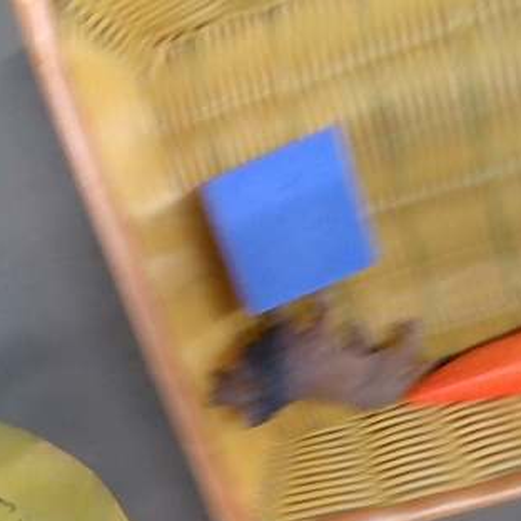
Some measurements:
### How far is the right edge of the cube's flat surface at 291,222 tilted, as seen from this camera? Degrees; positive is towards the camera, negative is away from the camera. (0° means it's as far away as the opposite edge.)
-10

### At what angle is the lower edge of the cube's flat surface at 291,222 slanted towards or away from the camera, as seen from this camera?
away by 2°

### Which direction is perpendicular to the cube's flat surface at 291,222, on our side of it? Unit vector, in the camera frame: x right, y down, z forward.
x=0.13, y=0.08, z=-0.99

